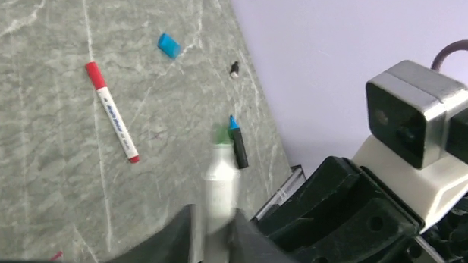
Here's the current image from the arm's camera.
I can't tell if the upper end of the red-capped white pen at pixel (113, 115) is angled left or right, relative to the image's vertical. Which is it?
Left.
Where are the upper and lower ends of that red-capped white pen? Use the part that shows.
(89, 62) and (135, 162)
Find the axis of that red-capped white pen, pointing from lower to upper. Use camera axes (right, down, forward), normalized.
(-0.37, -0.93, -0.06)
